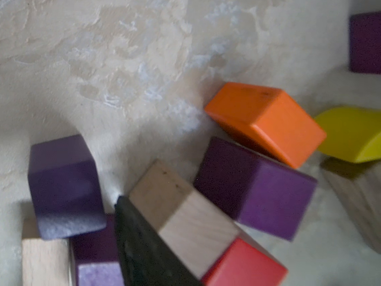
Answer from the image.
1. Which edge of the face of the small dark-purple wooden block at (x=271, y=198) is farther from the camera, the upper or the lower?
Lower
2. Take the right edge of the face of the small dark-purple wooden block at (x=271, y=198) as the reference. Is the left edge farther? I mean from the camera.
No
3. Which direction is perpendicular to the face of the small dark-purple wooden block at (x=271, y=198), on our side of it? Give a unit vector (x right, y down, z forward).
(0.48, 0.30, -0.83)
